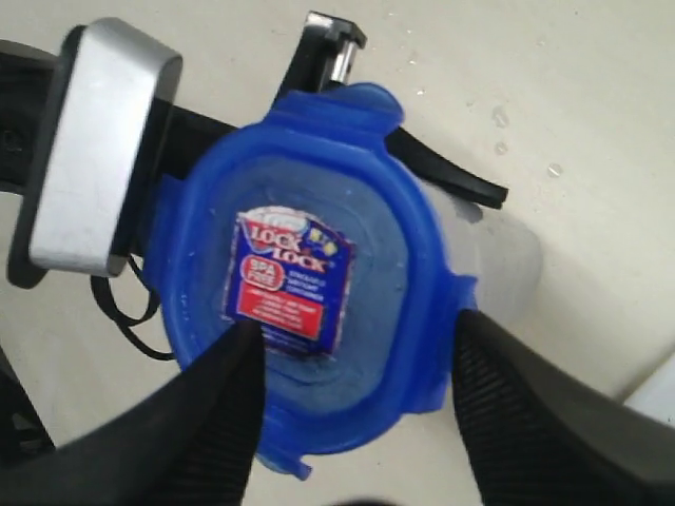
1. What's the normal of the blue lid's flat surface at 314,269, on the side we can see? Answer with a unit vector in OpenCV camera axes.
x=-0.45, y=0.02, z=-0.89
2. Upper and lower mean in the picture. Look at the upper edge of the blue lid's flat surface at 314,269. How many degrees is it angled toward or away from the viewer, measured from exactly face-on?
3° toward
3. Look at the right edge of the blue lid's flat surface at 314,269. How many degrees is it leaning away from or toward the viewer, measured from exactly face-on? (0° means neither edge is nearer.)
29° toward
